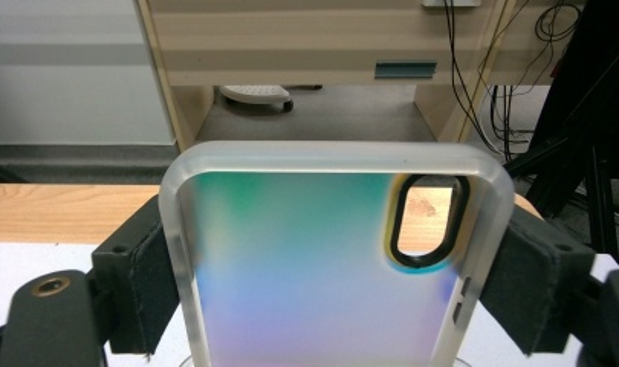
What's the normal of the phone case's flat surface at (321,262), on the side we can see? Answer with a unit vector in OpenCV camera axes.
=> (0.09, 0.44, -0.89)
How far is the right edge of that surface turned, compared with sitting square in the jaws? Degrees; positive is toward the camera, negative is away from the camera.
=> -2
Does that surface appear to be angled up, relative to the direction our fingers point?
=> No.
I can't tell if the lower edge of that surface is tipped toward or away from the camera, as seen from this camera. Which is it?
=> Away.
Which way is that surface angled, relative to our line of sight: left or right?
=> Right.
